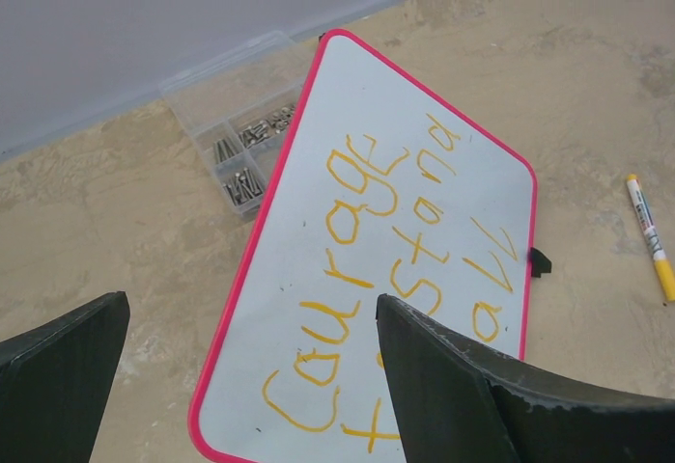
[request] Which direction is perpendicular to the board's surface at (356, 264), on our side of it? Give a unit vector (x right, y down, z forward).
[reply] (0.56, -0.22, -0.80)
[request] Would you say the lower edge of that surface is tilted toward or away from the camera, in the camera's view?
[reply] toward the camera
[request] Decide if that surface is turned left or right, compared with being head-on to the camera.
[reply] right
